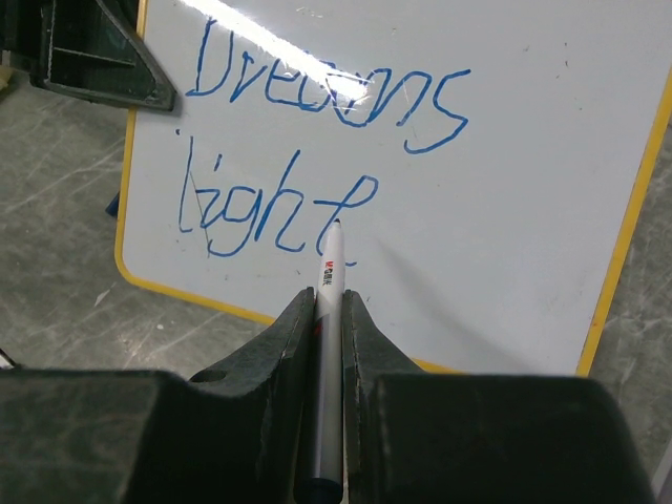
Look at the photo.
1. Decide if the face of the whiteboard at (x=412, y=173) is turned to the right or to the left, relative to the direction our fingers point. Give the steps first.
Normal (right, down, forward): [-0.27, 0.11, -0.95]
Fingers: [0.02, -0.77, 0.64]
Result: Left.
